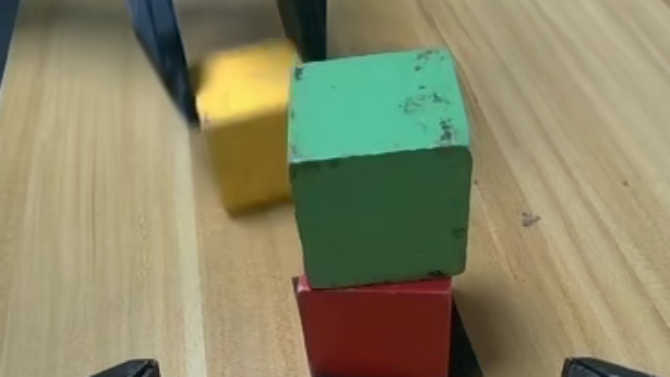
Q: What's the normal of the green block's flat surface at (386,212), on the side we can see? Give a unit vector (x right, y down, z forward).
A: x=0.06, y=0.62, z=-0.78
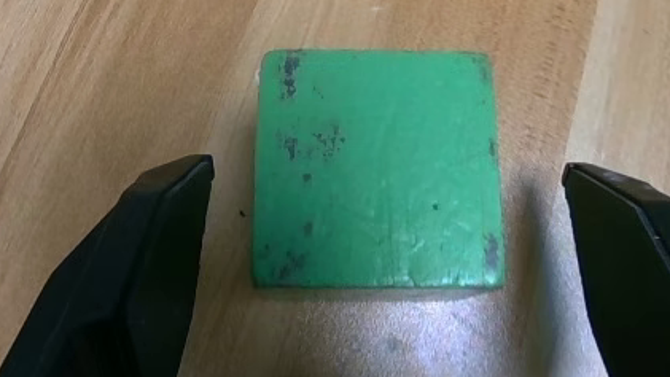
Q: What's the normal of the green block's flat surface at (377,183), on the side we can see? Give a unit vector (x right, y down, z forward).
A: x=-0.03, y=-0.21, z=-0.98
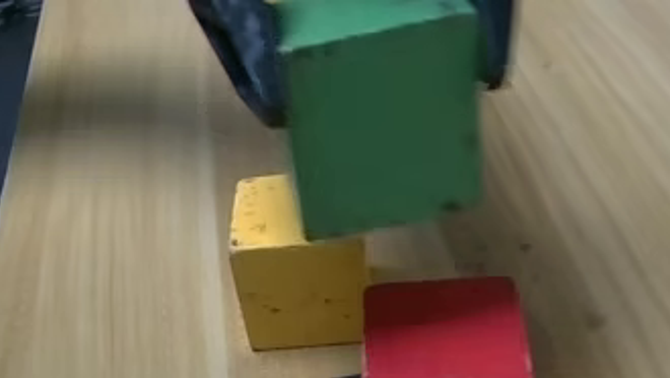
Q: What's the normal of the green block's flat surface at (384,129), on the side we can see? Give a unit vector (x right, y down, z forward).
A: x=0.15, y=0.43, z=-0.89
